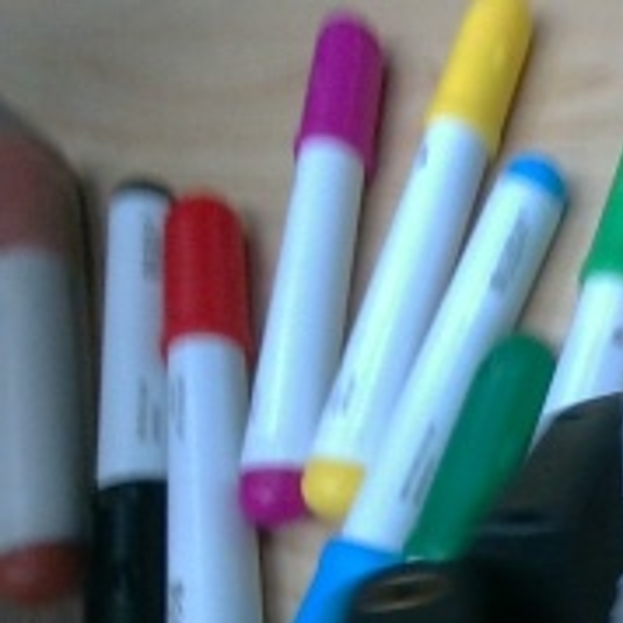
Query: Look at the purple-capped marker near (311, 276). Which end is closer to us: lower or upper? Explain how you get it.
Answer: Ends: upper (361, 17); lower (265, 526)
Axis, lower to upper (right, down, forward): x=0.17, y=-0.87, z=0.47
Result: lower
